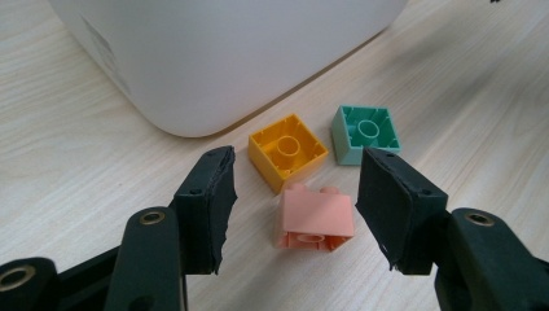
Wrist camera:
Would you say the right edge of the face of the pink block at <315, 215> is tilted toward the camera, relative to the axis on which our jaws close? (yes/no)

No

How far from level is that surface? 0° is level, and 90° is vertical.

1°

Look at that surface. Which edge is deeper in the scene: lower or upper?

The upper edge

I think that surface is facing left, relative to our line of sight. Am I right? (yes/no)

No

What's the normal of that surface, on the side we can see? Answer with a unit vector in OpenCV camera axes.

(0.15, -0.52, -0.84)

